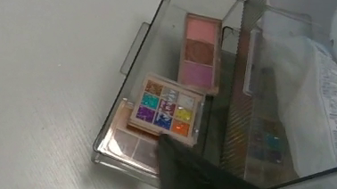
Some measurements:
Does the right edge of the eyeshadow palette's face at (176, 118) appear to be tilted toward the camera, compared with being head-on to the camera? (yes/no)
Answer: no
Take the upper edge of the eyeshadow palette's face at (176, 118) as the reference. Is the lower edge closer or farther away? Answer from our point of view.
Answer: closer
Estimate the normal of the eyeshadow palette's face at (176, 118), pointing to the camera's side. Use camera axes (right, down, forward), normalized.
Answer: (0.35, -0.56, -0.75)
